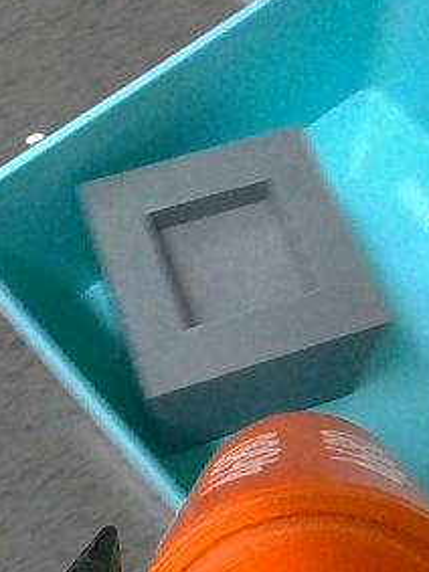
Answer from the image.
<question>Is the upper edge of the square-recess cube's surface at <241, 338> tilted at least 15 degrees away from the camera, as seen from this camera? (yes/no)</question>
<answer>yes</answer>
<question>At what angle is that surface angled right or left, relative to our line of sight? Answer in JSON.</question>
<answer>{"direction": "right", "degrees": 4}</answer>
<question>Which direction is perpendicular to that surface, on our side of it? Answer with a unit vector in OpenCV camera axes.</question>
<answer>(0.03, -0.47, -0.88)</answer>
